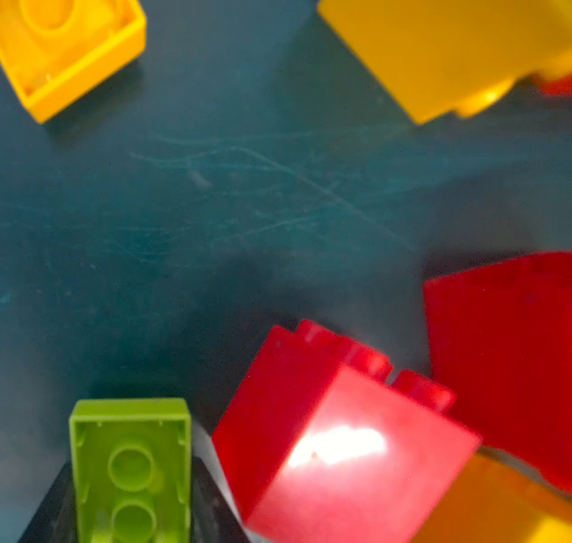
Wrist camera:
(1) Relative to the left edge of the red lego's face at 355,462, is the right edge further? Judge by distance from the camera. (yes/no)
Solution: Yes
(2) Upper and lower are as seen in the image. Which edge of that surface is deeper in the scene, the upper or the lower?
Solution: Lower
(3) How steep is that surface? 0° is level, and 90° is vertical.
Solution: 1 degree
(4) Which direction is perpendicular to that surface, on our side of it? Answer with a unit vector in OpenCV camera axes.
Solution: x=0.39, y=0.09, z=-0.92
